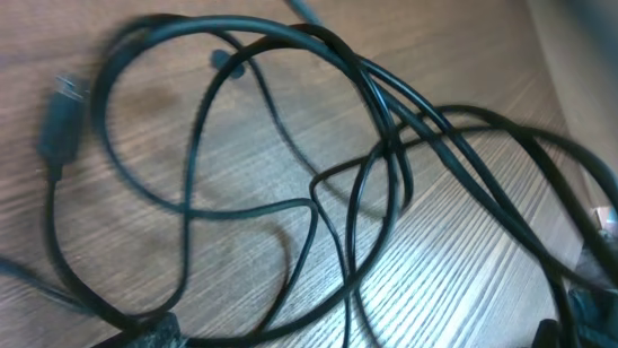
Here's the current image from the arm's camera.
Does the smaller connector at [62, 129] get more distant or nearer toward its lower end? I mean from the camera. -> Nearer
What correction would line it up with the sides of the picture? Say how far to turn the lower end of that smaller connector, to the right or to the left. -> Turn it right by 12 degrees
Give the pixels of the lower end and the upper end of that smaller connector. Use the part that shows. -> [51, 179] and [73, 77]
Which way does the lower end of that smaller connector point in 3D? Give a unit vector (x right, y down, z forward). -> (-0.06, 0.96, -0.28)
